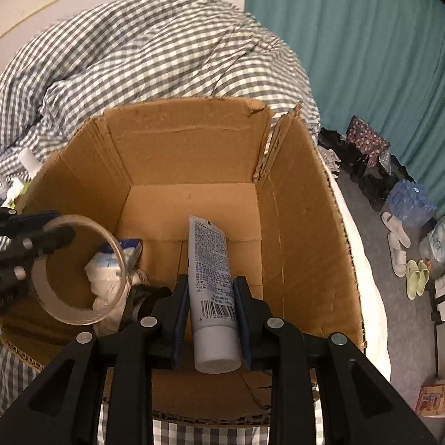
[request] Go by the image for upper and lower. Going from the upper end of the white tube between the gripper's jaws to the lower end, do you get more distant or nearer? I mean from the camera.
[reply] Nearer
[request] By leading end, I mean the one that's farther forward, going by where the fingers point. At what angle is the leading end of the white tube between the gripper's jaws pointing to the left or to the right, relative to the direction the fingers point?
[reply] 4° left
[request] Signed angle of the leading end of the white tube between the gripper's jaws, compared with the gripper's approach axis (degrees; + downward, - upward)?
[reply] -20
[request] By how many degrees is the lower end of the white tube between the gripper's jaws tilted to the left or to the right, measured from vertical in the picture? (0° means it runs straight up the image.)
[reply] 5° right
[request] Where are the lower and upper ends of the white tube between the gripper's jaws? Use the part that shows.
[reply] (218, 373) and (204, 214)
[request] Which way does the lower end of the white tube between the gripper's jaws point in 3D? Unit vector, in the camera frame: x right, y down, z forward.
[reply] [0.11, 0.56, -0.82]
